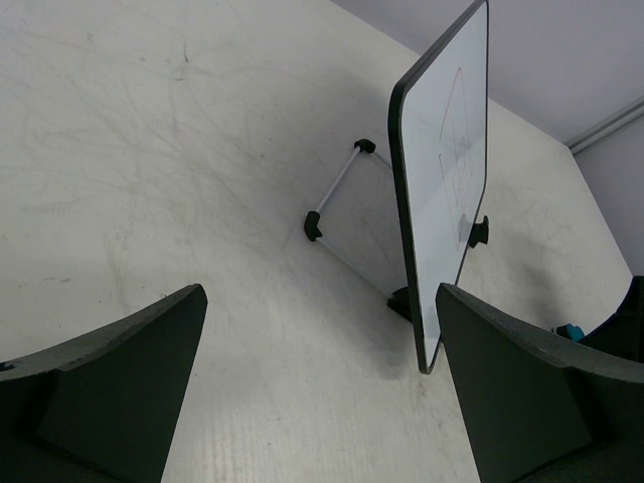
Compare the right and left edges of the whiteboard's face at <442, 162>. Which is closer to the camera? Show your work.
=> Normal (right, down, forward): (0.88, 0.10, -0.47)
Result: the left edge
